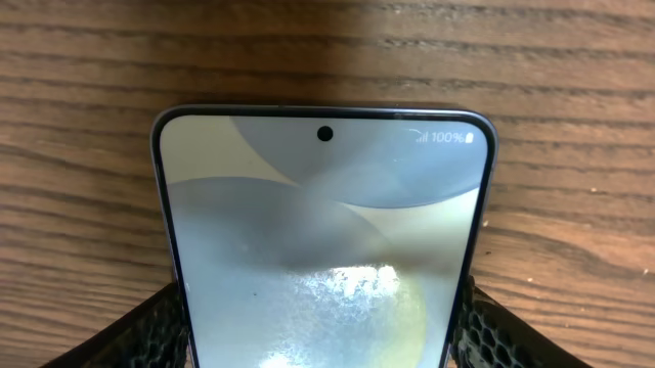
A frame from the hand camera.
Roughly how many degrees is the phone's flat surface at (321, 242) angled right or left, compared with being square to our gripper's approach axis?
2° right
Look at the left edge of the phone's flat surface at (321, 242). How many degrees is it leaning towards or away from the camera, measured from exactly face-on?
1° towards
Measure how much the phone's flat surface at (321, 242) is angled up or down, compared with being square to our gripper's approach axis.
4° up
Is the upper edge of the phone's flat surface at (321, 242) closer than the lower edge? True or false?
true
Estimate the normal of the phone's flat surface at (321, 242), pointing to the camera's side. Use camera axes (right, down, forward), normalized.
[0.02, 0.38, -0.93]
